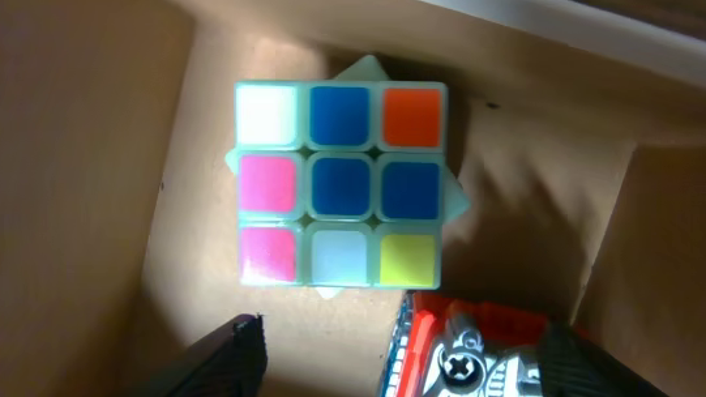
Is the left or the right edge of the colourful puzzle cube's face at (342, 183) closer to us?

the right edge

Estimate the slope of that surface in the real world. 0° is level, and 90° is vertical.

1 degree

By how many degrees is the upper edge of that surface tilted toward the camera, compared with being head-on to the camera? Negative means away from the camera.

4

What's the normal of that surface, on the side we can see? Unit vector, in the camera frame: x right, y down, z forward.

x=-0.13, y=0.10, z=-0.99

